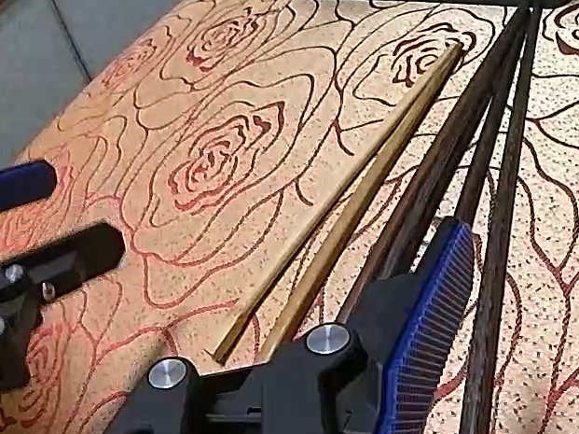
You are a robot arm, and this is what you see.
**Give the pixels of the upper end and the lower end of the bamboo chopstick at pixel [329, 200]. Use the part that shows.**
[458, 46] and [212, 359]

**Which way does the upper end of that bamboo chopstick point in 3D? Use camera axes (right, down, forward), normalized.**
[0.61, -0.72, 0.32]

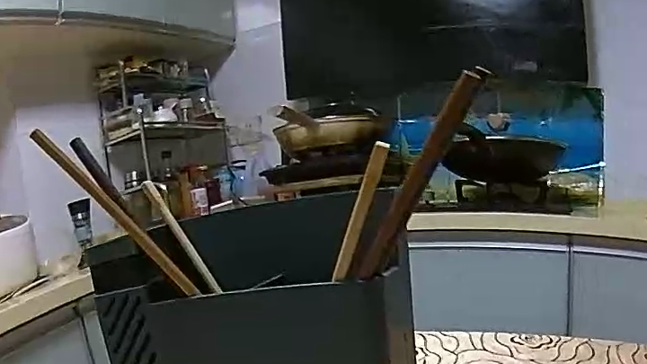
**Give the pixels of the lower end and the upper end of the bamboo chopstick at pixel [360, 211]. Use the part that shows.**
[338, 281] and [384, 142]

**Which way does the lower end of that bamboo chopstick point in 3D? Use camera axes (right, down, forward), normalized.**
[-0.21, 0.88, 0.43]

